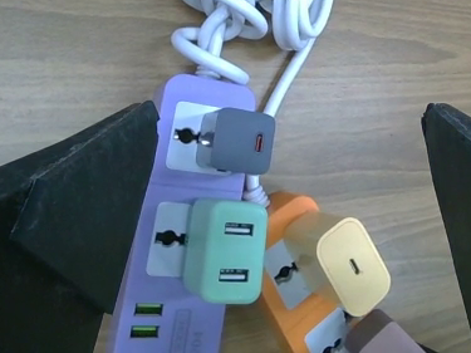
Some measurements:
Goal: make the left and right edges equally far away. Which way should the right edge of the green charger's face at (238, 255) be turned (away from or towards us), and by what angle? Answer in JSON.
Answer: {"turn": "towards", "degrees": 15}
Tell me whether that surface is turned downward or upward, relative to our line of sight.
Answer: Down
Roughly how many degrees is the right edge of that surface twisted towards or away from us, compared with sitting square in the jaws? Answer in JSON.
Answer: {"direction": "away", "degrees": 23}
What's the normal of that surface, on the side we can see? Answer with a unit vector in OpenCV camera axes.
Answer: [0.25, 0.07, -0.97]
